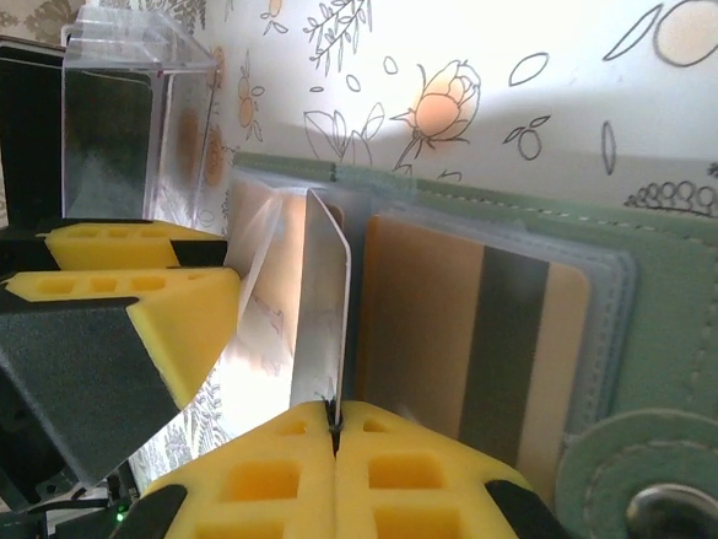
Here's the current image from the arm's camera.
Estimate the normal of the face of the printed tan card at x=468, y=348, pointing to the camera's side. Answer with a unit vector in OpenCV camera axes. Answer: [-0.82, 0.04, -0.57]
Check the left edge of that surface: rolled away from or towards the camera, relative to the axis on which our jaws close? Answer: away
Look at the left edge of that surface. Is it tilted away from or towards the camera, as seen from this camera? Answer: away
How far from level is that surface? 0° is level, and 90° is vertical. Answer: 4 deg
